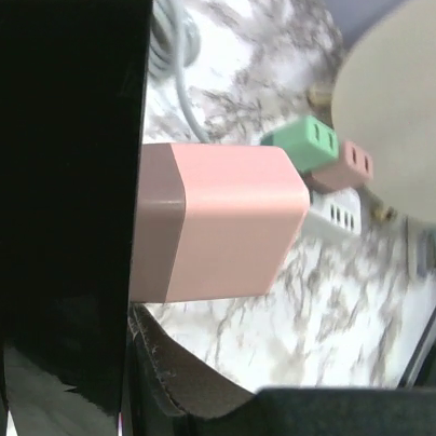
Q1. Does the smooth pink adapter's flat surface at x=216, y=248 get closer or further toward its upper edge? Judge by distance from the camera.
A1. closer

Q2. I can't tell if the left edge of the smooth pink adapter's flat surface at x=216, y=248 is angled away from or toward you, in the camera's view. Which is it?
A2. toward me

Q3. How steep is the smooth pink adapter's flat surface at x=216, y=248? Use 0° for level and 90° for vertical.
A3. 58 degrees

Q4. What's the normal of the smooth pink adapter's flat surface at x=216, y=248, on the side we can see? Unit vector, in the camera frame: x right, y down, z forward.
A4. (0.31, 0.63, -0.72)

